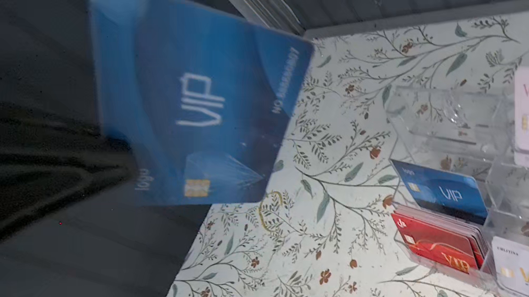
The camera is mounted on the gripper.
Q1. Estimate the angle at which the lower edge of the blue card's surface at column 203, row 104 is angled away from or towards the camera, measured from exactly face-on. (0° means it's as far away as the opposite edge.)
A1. Away by 42°

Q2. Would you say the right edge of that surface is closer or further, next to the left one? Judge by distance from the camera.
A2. Further

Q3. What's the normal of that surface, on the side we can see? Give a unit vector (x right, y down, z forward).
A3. x=0.21, y=0.72, z=-0.67

